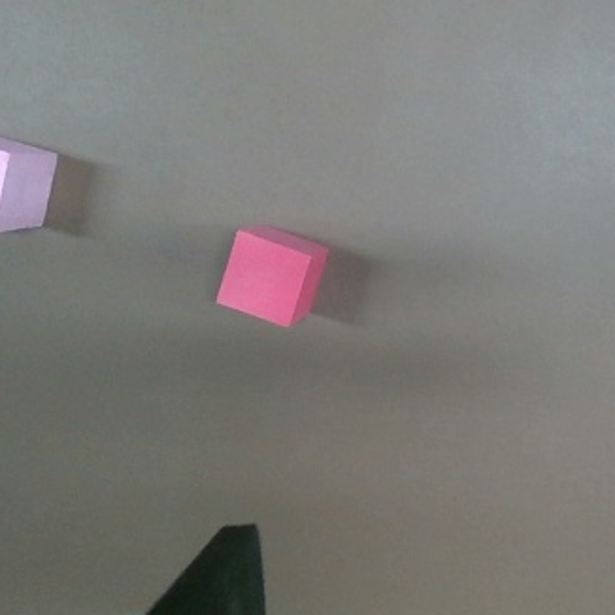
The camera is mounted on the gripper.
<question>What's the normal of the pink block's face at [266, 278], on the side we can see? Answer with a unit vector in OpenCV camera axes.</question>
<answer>(-0.31, 0.18, -0.94)</answer>
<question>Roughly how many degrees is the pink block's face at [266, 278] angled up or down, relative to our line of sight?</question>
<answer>9 degrees down</answer>
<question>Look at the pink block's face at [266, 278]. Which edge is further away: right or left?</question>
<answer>the left edge</answer>
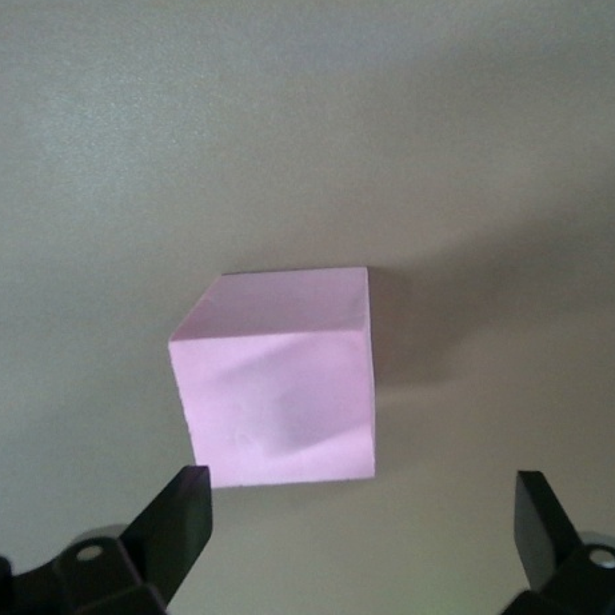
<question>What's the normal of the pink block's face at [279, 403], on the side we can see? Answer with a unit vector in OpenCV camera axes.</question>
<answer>(-0.13, 0.39, -0.91)</answer>
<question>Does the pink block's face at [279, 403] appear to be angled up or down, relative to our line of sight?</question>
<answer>down</answer>
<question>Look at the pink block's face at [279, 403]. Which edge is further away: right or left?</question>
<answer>the left edge</answer>
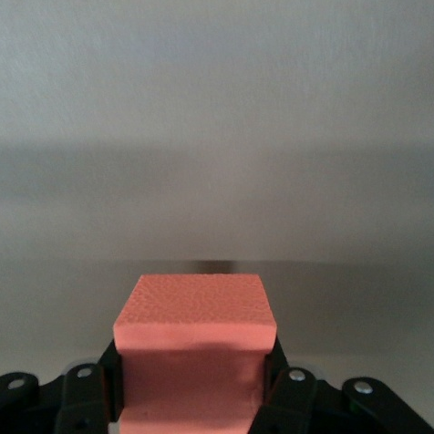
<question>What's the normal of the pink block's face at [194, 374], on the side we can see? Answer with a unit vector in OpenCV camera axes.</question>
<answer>(0.05, 0.22, -0.97)</answer>
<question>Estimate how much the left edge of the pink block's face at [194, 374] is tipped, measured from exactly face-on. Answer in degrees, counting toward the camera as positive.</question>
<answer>0</answer>
